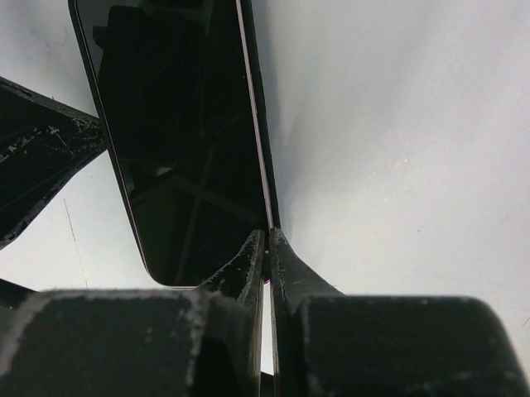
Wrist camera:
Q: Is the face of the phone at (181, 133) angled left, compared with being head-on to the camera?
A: yes
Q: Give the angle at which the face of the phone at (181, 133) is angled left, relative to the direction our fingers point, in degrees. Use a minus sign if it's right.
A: 10
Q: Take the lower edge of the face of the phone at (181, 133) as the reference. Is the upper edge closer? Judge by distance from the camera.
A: yes
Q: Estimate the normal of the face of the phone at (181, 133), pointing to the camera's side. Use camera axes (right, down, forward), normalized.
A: x=-0.15, y=0.36, z=-0.92
